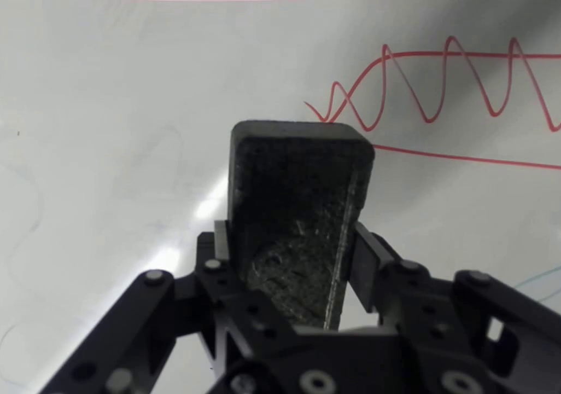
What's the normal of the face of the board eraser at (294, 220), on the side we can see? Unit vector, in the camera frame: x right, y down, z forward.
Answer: (0.15, 0.33, -0.93)
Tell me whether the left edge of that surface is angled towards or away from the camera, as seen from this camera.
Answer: Towards
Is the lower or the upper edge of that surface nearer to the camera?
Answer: Upper
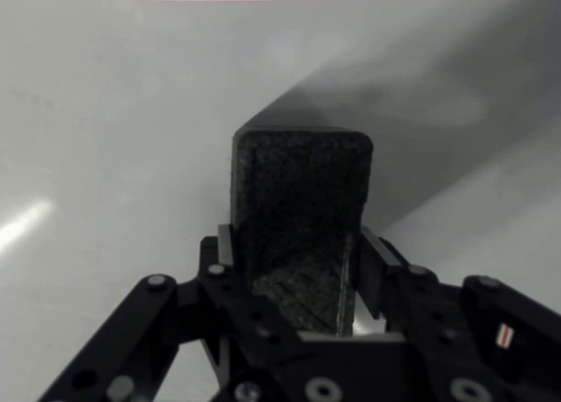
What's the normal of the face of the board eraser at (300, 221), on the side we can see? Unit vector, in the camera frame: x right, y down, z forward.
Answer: (0.22, 0.26, -0.94)
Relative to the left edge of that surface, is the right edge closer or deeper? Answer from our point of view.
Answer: Deeper
